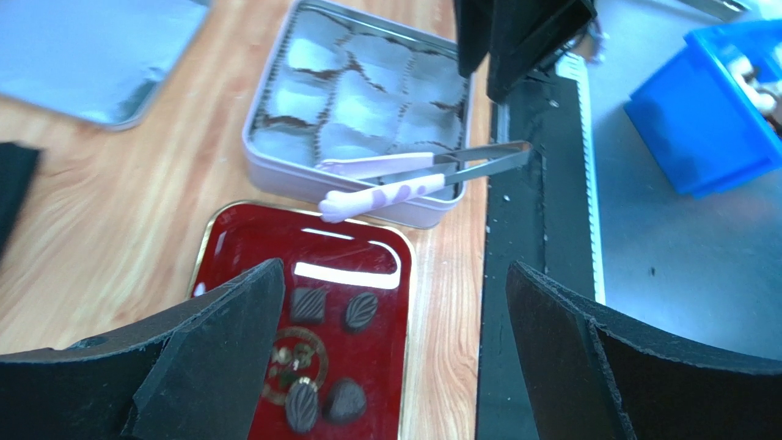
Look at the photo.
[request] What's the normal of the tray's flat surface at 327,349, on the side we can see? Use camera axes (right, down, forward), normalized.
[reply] [0.23, -0.37, -0.90]
